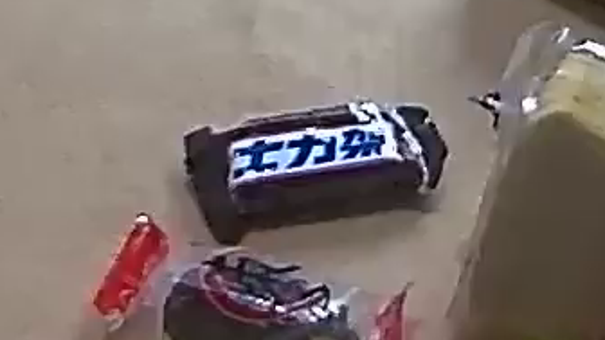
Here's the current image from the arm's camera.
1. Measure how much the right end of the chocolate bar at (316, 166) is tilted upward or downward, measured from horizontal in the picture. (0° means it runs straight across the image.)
up by 9°
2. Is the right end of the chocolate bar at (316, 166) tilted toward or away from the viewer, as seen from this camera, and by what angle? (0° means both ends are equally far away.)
away by 16°
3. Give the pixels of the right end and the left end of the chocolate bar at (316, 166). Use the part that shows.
(445, 144) and (187, 185)
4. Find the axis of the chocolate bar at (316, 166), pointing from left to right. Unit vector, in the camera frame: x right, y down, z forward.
(0.95, -0.15, 0.26)
